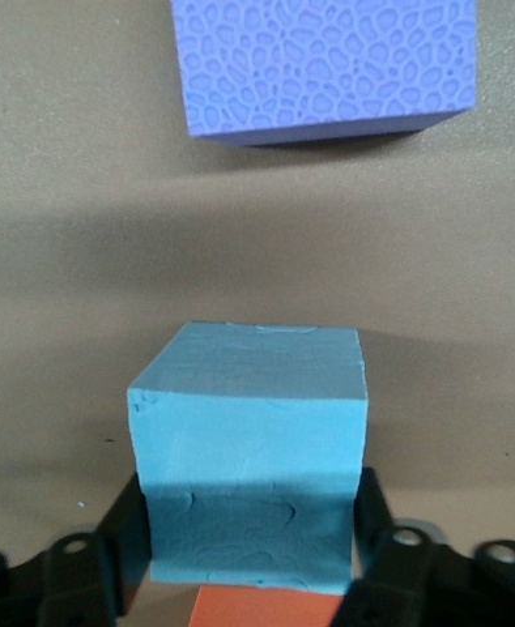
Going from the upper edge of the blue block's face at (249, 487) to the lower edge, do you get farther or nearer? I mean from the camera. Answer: Farther
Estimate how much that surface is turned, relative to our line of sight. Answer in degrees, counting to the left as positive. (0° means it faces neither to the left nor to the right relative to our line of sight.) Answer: 9
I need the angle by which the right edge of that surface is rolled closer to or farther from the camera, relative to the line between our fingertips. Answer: Closer to the camera by 4°
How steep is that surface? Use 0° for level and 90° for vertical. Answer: 4°
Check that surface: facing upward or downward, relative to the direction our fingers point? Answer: Downward
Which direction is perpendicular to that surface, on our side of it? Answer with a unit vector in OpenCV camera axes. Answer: x=-0.11, y=0.33, z=-0.94
